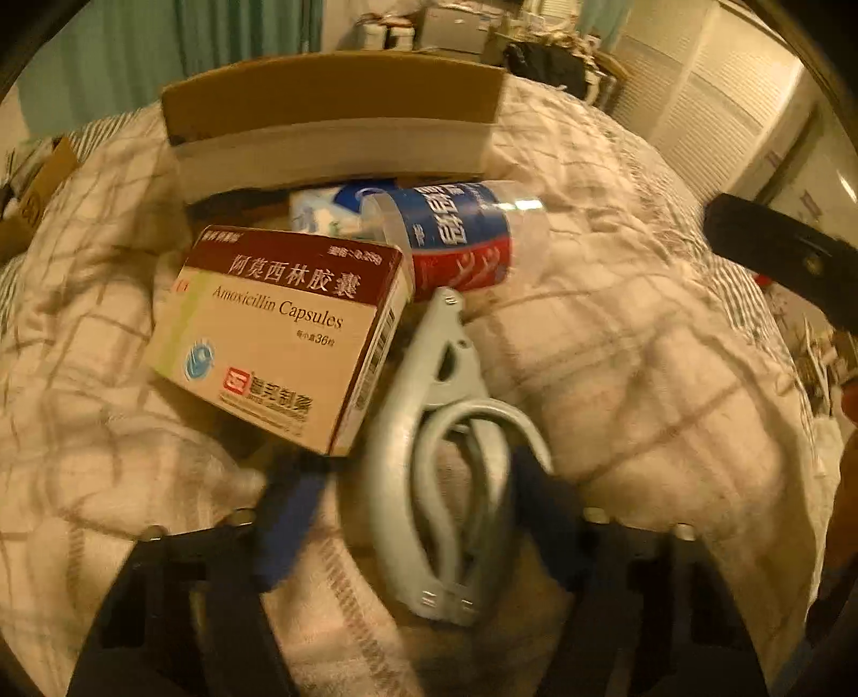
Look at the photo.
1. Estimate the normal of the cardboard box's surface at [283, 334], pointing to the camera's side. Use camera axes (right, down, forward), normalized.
[-0.08, -0.35, -0.93]
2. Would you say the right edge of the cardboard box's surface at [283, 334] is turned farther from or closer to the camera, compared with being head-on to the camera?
closer
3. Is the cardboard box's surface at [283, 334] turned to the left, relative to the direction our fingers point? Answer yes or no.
yes
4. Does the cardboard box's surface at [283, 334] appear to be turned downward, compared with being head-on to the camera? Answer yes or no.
no
